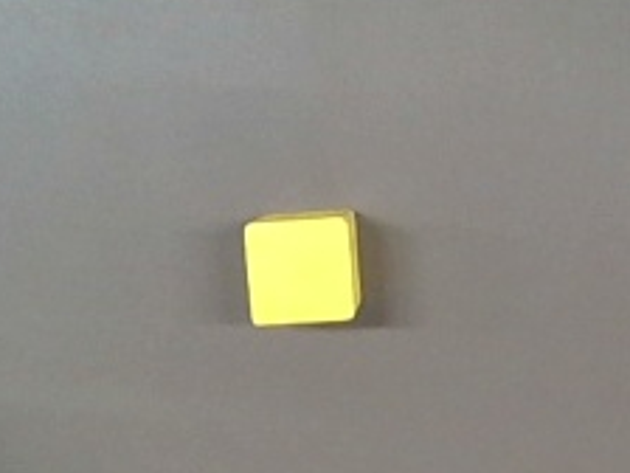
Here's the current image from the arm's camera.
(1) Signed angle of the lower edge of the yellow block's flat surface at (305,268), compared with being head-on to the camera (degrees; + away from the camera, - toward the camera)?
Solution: 6
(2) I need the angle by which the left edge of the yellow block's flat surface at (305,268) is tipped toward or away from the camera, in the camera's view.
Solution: 7 deg away
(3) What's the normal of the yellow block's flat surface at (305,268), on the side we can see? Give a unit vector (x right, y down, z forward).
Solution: x=-0.12, y=0.08, z=-0.99
